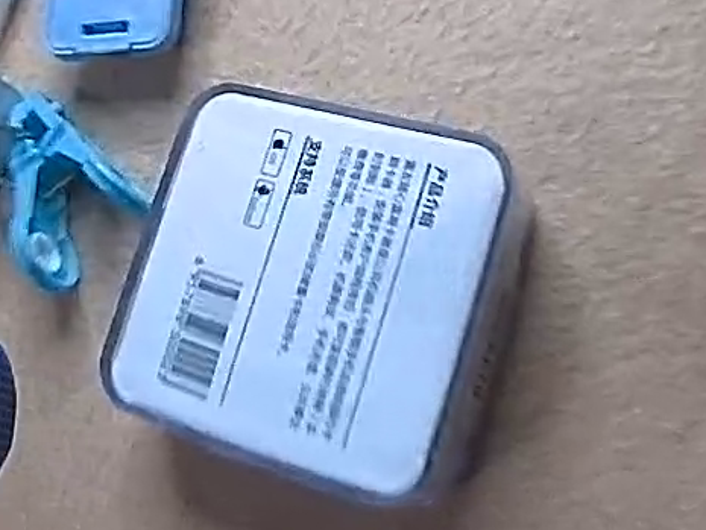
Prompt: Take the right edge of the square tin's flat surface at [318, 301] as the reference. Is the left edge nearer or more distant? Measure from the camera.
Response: More distant.

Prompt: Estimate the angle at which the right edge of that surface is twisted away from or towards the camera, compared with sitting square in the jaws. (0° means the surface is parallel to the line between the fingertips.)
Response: Towards the camera by 15°.

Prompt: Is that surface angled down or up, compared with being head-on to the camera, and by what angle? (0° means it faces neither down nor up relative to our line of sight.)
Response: Up by 9°.

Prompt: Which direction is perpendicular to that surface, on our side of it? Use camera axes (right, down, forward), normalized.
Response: (-0.30, -0.19, -0.93)

